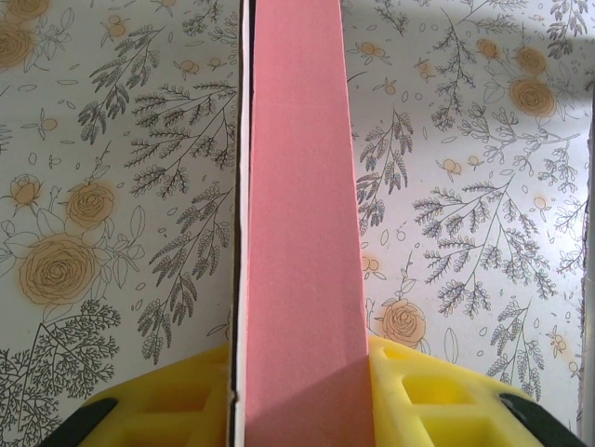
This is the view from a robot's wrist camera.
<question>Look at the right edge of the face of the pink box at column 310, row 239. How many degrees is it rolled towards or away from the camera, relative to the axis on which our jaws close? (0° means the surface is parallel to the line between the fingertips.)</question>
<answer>away from the camera by 8 deg</answer>
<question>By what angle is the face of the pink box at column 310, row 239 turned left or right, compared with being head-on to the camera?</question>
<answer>right by 9 deg</answer>
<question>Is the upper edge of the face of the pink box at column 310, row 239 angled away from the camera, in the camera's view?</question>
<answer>yes</answer>
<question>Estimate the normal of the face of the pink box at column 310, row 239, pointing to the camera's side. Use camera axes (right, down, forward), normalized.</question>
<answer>x=0.12, y=-0.35, z=-0.93</answer>
